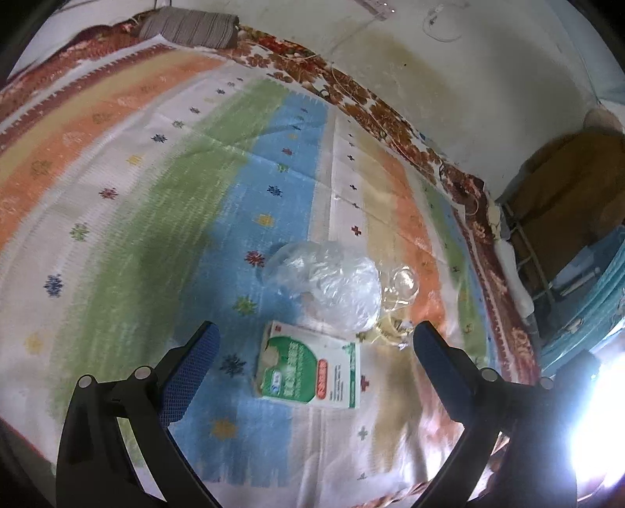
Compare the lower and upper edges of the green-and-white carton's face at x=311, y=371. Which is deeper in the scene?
upper

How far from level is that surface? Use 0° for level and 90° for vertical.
3 deg

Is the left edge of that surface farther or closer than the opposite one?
closer

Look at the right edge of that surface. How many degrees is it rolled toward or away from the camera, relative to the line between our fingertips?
29 deg away

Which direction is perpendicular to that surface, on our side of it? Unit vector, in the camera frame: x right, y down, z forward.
x=0.48, y=-0.54, z=-0.69

